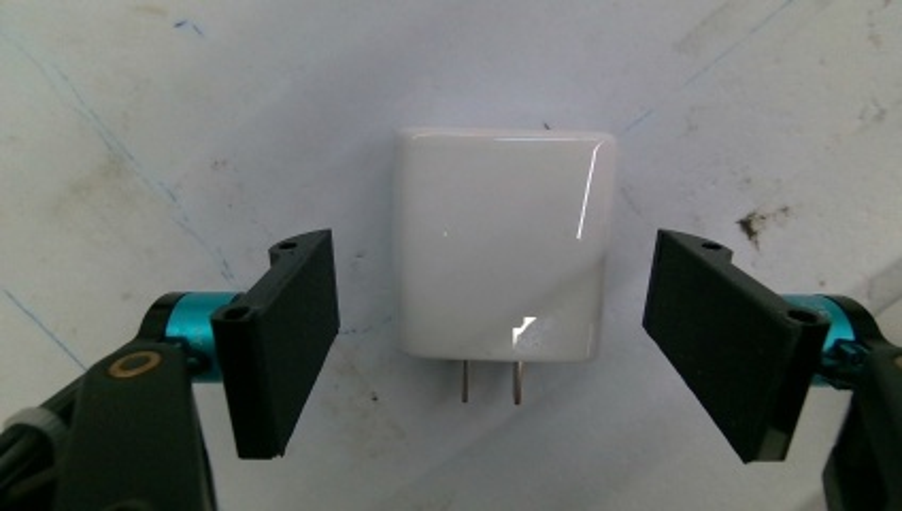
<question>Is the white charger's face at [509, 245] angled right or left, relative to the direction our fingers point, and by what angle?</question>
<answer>2 degrees left.</answer>
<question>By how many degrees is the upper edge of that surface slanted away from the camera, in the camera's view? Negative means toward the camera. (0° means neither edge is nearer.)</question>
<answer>-6</answer>
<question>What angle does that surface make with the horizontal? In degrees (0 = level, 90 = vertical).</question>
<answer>1 degree.</answer>
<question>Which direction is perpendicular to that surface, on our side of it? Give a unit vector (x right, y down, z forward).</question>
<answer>x=-0.04, y=0.13, z=-0.99</answer>
